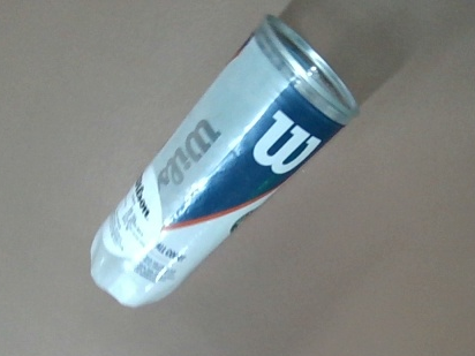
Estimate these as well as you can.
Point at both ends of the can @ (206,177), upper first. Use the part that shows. (315,51) and (107,293)
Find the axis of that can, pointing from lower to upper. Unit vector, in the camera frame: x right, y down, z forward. [0.63, -0.67, -0.39]
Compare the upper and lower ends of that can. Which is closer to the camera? the upper end
